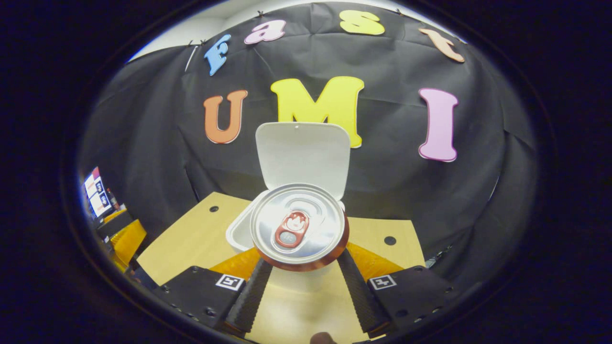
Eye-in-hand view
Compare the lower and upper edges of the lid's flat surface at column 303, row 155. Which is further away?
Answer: Lower
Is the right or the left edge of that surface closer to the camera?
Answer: Right
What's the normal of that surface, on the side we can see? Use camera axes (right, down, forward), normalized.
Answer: (-0.18, 0.49, -0.85)
